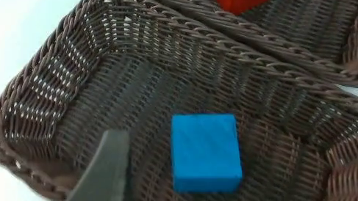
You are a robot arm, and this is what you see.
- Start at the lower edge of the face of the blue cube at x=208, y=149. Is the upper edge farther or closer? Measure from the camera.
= farther
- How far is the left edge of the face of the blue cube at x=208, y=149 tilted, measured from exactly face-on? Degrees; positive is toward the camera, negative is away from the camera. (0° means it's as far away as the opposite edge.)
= 7
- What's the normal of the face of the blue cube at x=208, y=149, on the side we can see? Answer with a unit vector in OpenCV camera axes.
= x=0.06, y=-0.37, z=-0.93
